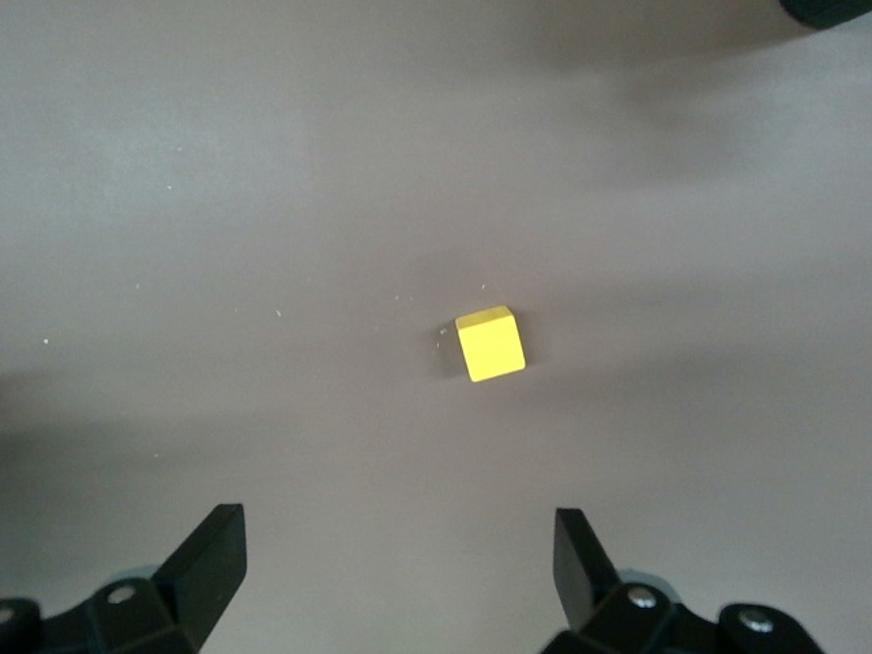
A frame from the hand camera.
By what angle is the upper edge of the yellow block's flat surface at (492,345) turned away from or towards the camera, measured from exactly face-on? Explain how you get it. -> Normal (right, down, forward): [0.03, 0.20, -0.98]
Result: Towards the camera by 14 degrees.
